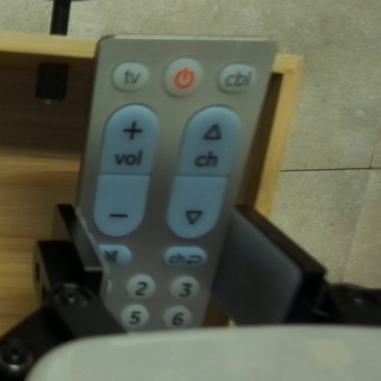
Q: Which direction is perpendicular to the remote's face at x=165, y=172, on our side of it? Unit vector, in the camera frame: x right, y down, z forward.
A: [0.38, 0.36, -0.85]
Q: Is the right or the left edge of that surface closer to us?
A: left
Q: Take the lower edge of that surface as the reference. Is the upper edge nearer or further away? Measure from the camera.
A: nearer
